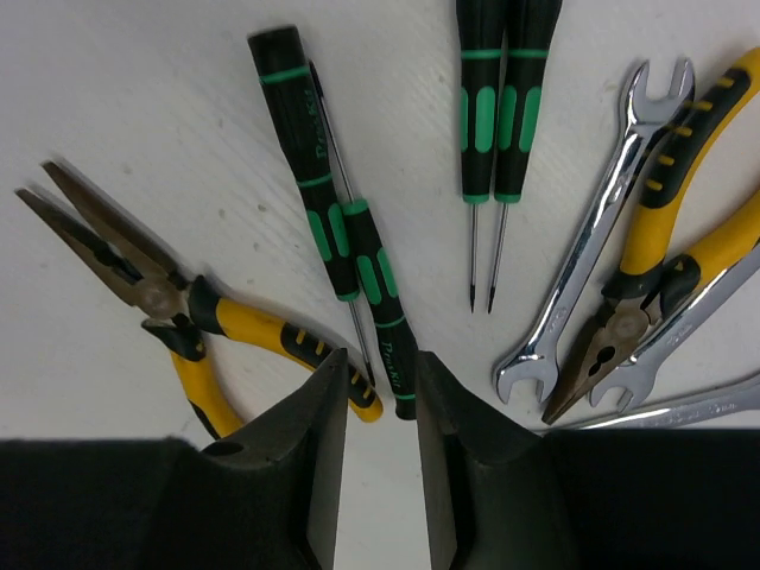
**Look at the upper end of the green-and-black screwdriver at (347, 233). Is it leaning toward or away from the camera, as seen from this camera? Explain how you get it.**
Ends: upper (260, 32); lower (426, 413)
Axis, lower to upper (right, down, forward): x=-0.36, y=-0.84, z=-0.42
Result: Toward the camera.

